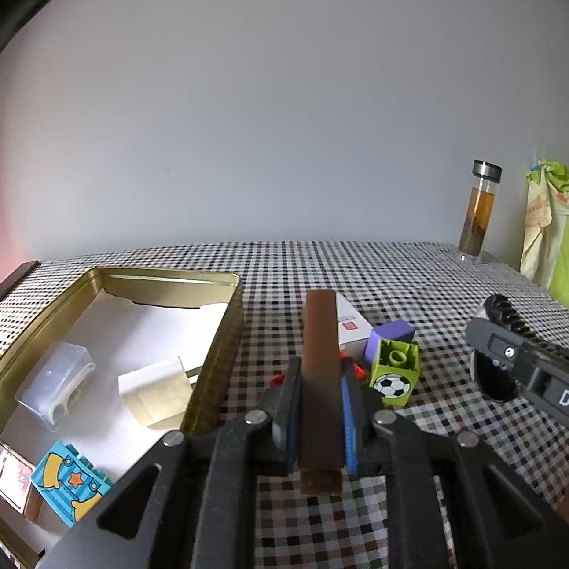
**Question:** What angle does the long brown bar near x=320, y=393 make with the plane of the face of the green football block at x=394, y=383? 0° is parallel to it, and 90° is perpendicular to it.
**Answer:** 67°

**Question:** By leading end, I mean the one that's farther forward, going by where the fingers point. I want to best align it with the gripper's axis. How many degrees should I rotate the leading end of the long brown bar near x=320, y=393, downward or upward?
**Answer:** Turn it 30° down

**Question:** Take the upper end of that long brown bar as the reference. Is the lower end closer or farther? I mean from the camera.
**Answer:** Closer

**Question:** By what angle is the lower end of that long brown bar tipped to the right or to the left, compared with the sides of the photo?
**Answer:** 0°

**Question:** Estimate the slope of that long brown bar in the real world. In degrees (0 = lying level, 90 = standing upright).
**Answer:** 14°

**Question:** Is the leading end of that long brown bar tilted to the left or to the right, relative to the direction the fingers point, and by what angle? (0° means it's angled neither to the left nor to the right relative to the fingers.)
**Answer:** 0°

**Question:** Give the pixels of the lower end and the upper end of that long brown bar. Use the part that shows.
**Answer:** x=320, y=495 and x=320, y=289

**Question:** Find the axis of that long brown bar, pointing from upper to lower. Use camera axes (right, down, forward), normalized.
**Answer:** [-0.10, 0.68, -0.73]

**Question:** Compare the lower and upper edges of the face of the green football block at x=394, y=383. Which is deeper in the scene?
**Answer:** Lower

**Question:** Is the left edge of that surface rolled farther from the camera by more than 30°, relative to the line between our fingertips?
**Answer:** No

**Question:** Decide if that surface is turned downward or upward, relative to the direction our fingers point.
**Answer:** Down

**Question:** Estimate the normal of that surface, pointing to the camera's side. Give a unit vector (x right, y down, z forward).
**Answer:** [-0.35, 0.40, -0.85]

